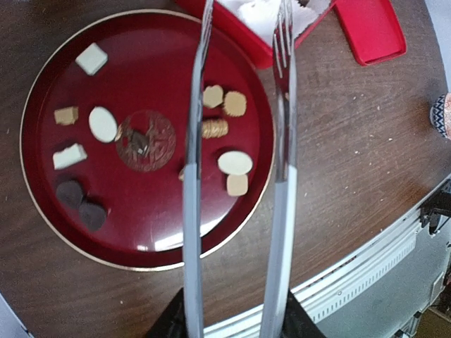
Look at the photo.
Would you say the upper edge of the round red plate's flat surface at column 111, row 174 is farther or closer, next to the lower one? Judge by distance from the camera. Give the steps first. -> Normal (right, down, forward): [0.28, 0.13, -0.95]
Result: Closer.
